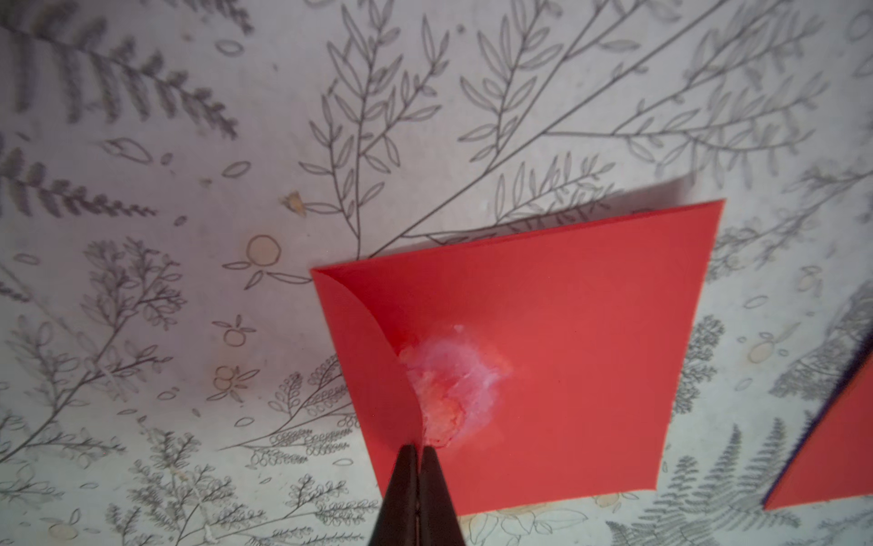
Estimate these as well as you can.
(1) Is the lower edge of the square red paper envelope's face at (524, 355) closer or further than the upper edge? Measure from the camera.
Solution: Further.
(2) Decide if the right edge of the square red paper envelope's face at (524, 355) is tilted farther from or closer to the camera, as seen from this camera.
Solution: Farther.
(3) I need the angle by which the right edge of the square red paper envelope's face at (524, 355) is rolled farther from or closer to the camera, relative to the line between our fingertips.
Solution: Farther by 5°.
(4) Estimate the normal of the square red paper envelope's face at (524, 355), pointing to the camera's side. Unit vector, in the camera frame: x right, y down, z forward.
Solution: (0.12, 0.37, -0.92)
